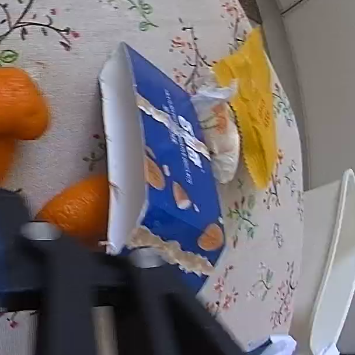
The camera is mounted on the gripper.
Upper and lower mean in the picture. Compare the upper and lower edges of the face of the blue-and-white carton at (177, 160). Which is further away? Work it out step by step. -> Normal (right, down, forward): [0.78, -0.46, -0.42]
Result: Upper.
